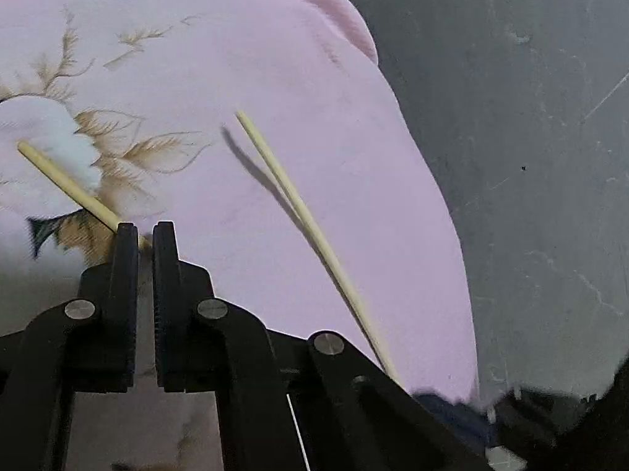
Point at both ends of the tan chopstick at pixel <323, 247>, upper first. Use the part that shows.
<237, 112> and <396, 386>

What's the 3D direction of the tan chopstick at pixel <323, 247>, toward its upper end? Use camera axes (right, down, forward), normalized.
x=-0.53, y=-0.84, z=-0.15

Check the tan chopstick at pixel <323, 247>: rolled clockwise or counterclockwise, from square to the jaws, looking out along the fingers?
CCW

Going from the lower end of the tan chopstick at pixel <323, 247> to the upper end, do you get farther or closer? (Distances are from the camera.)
closer

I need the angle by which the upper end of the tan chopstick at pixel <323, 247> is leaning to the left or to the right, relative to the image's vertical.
30 degrees left

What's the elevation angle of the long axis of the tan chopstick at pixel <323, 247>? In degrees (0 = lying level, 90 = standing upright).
1 degree

